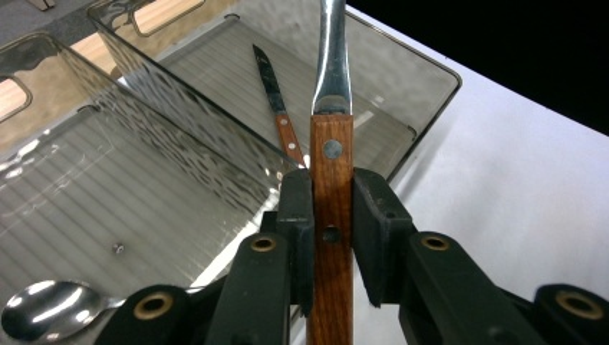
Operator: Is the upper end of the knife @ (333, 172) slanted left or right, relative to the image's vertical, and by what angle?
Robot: 0°
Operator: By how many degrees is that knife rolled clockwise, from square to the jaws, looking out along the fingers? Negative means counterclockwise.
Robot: -1
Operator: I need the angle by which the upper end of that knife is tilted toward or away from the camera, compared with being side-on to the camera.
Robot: 3° toward
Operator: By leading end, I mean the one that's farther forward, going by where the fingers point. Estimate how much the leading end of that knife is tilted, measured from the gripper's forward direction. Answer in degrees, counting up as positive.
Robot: 74
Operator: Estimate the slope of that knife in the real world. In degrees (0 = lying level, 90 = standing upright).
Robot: 31°
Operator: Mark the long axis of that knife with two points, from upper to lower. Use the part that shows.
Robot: (333, 0) and (333, 344)
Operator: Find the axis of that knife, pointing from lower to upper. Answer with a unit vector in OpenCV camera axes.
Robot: (0.00, -1.00, -0.04)
